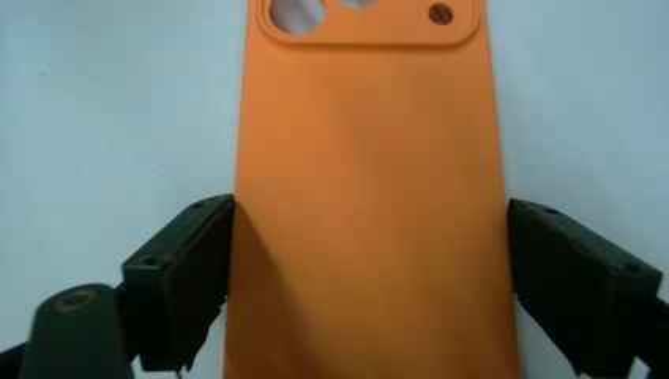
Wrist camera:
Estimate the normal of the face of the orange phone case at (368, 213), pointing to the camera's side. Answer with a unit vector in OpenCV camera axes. [-0.02, -0.18, -0.98]
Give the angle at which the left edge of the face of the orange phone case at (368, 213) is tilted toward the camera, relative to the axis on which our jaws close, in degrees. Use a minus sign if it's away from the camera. -1
